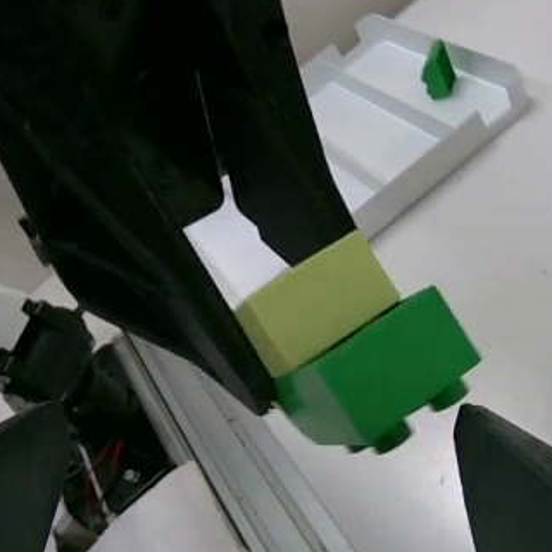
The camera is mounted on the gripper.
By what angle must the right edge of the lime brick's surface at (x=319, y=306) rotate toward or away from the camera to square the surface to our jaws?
Turn it toward the camera by 12 degrees

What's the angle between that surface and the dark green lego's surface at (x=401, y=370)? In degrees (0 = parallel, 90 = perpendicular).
5 degrees

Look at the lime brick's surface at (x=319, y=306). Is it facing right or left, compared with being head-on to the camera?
Right

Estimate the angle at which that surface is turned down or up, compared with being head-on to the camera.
Up by 10 degrees

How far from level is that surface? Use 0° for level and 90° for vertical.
50 degrees

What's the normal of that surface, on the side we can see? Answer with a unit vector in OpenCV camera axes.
x=0.19, y=-0.21, z=-0.96

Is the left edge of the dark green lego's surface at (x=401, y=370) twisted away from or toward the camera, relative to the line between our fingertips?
Toward

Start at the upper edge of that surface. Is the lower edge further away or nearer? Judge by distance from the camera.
Nearer

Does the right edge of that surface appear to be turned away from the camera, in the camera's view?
Yes

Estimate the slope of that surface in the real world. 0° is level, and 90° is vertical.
45 degrees

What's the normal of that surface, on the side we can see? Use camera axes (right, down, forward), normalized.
x=0.13, y=-0.27, z=-0.95

